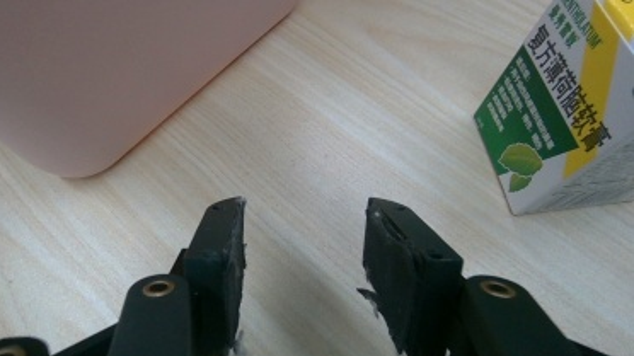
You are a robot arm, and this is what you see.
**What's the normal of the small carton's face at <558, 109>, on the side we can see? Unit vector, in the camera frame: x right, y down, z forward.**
(-0.98, 0.12, -0.15)

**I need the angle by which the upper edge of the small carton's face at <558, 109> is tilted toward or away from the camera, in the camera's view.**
5 degrees toward

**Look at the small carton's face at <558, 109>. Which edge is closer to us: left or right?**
Right

